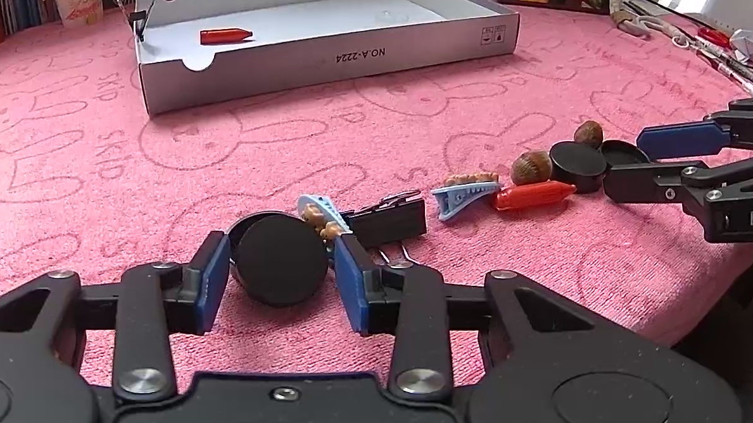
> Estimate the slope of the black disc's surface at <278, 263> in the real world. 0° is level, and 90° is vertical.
34°
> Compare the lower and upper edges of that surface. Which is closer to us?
lower
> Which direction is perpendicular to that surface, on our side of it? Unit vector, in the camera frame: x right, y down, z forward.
(0.31, -0.32, -0.89)
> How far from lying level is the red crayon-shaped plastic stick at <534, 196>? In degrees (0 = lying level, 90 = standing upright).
1°
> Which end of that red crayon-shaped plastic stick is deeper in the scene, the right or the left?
right
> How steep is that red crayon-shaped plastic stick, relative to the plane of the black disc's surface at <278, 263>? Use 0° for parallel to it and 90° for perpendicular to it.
11°
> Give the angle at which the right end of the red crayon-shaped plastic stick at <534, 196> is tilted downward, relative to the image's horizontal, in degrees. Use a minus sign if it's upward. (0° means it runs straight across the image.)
-9
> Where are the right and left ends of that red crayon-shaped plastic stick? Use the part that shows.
<575, 189> and <493, 202>
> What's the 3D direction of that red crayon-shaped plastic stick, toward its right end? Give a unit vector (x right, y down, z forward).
(0.98, -0.10, 0.16)
